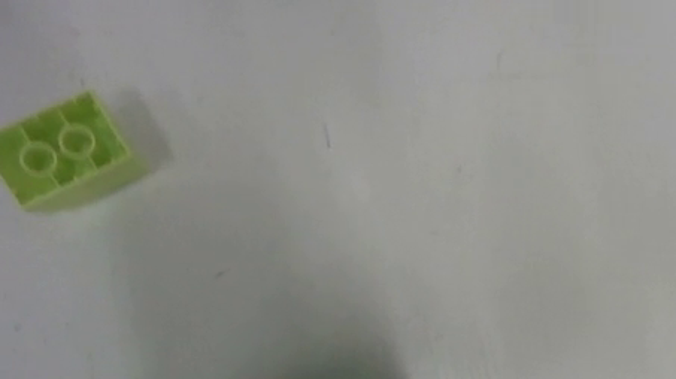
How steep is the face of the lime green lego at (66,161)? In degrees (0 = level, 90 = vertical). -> 4 degrees
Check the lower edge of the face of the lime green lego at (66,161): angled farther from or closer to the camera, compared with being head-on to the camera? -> closer to the camera
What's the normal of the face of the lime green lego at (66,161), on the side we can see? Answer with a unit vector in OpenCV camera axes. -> (0.06, -0.26, -0.96)
